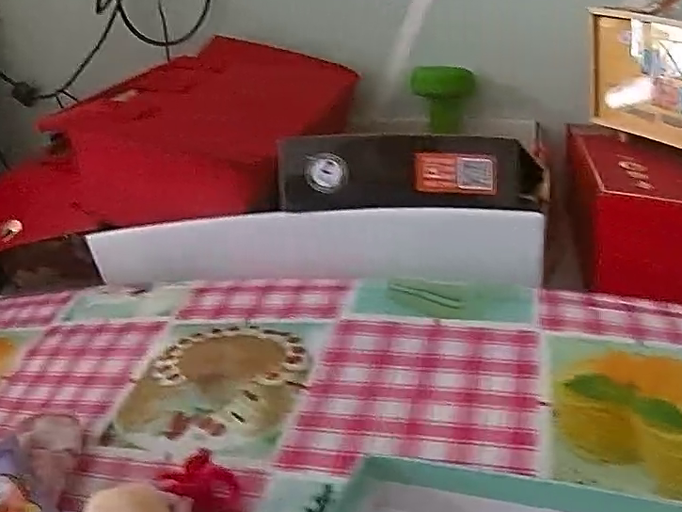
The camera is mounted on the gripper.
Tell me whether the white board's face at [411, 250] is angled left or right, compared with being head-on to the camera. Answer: left
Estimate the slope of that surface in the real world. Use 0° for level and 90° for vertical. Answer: 78°
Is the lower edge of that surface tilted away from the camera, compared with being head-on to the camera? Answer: yes
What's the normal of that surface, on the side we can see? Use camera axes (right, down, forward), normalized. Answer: [-0.28, 0.27, -0.92]
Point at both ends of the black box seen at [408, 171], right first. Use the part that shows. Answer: [541, 178] and [275, 175]
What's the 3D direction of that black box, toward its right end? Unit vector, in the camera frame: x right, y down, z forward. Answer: [0.99, 0.00, -0.17]
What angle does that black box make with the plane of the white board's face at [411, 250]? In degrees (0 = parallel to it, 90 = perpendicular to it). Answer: 7°
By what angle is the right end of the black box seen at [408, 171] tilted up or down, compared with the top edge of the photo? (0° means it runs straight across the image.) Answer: down by 1°
